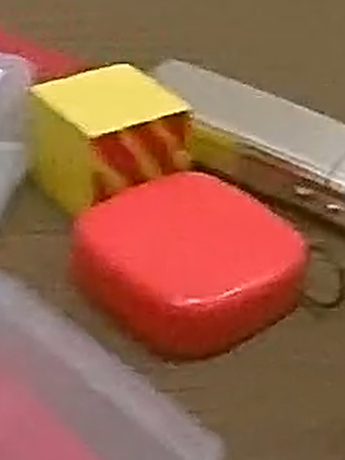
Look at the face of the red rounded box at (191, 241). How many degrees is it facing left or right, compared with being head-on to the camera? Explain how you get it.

Normal (right, down, forward): [0.07, -0.79, -0.61]
Result: Right by 8°.

